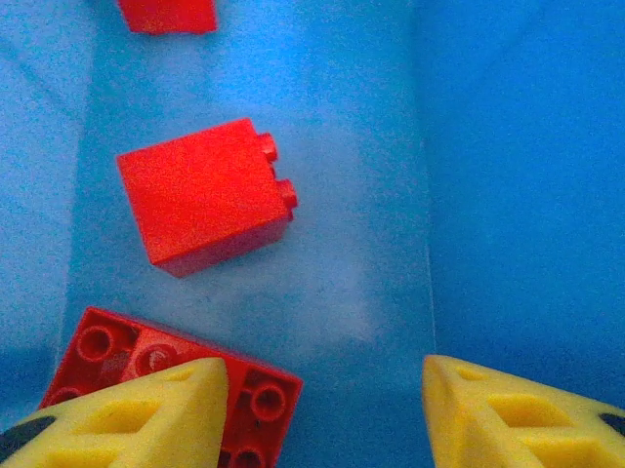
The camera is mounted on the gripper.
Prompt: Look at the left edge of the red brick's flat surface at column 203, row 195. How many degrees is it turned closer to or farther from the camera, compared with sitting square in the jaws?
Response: 9° closer to the camera.

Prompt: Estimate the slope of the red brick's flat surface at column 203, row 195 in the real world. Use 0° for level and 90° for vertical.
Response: 1°.

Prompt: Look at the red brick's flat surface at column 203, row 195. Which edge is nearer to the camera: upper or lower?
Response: The lower edge.

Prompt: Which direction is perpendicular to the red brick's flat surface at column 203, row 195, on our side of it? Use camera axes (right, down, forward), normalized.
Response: [0.13, -0.21, -0.97]

